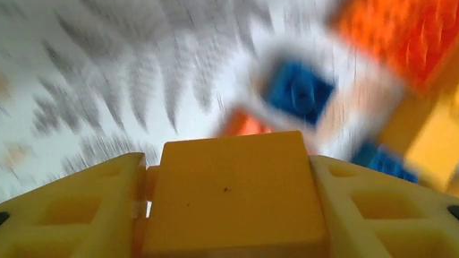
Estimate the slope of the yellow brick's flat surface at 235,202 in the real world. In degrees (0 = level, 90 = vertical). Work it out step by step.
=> Normal (right, down, forward): x=-0.08, y=-0.66, z=-0.75
Up: x=0.13, y=0.29, z=-0.95
Result: 60 deg
